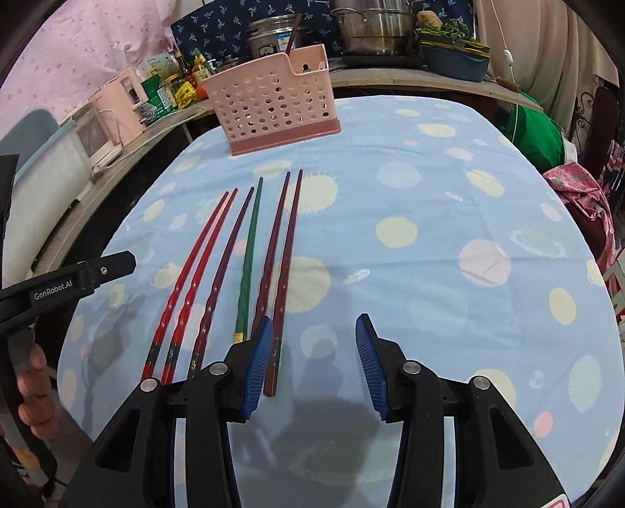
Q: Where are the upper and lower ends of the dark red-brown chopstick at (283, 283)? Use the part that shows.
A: (300, 169) and (270, 396)
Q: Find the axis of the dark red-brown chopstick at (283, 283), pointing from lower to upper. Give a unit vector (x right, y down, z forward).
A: [0.05, -0.79, 0.62]
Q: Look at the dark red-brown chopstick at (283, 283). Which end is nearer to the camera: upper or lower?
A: The lower end.
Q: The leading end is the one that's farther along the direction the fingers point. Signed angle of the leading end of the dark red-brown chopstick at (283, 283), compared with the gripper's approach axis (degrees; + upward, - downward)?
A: 39
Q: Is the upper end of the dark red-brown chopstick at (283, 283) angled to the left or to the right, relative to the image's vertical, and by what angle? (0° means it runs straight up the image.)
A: 8° to the right.
